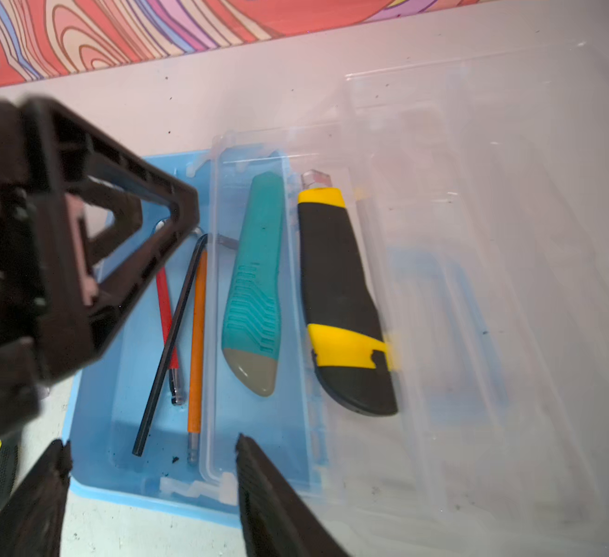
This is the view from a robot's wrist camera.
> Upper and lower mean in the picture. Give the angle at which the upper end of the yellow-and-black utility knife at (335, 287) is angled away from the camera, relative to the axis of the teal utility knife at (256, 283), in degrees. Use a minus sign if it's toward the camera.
-2
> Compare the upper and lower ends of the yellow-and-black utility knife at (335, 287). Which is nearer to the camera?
The lower end.
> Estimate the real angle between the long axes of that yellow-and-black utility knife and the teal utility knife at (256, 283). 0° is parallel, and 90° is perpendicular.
8°.
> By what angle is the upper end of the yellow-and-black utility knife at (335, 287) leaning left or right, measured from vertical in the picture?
Left by 11°.
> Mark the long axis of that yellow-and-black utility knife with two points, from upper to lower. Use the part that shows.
(312, 170) and (360, 415)
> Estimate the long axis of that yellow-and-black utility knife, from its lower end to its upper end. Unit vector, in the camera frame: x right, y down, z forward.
[-0.12, -0.87, 0.48]
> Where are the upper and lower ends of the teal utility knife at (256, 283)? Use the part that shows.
(266, 172) and (245, 392)
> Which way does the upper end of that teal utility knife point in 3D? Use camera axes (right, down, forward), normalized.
[0.02, -0.86, 0.51]
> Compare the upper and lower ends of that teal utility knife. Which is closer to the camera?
The lower end.
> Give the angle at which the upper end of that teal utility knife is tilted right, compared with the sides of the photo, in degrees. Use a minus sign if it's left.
6
